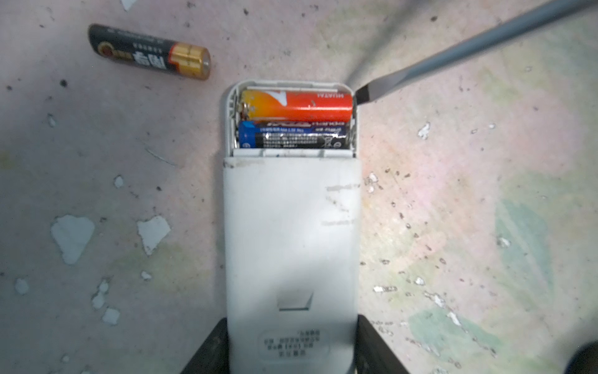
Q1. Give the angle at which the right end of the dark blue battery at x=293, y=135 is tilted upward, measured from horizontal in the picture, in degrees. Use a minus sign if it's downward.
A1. 3

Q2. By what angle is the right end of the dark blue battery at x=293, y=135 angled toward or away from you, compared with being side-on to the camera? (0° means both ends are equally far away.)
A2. Away from me by 8 degrees.

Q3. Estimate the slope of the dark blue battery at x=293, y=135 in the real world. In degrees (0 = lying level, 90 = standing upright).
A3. 5 degrees.

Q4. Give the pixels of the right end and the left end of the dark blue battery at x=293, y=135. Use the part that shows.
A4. x=349, y=131 and x=238, y=138

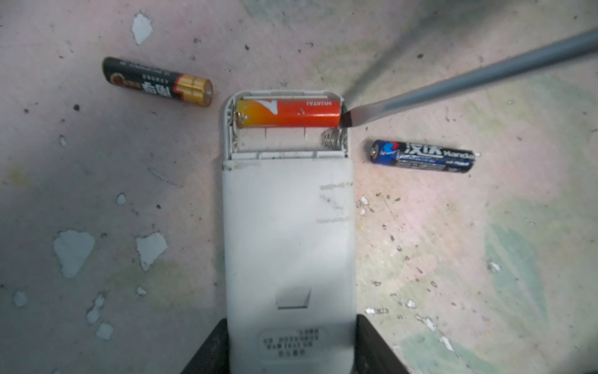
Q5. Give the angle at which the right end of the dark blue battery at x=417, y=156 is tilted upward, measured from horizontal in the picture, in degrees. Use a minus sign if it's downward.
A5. -7

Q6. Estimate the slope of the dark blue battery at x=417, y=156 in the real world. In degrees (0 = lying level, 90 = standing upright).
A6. 0 degrees.

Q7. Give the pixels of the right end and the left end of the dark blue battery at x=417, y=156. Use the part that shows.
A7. x=473, y=163 and x=370, y=150

